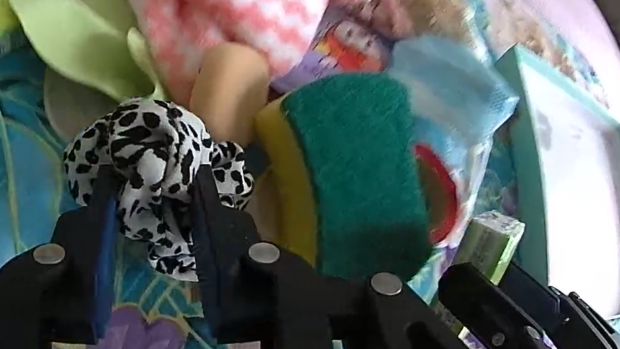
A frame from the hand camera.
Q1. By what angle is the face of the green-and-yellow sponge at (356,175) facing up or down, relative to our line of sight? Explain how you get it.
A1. Normal (right, down, forward): (0.55, -0.10, -0.83)
Result: up by 8 degrees

